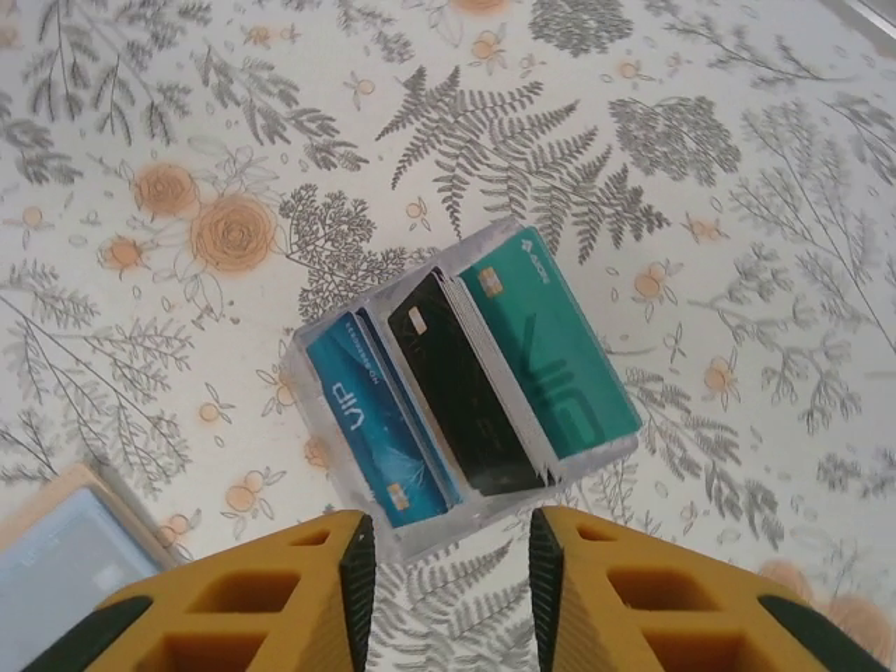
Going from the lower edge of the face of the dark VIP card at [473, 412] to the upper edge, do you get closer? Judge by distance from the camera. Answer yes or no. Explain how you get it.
Normal (right, down, forward): x=-0.54, y=0.28, z=-0.79
Result: Yes
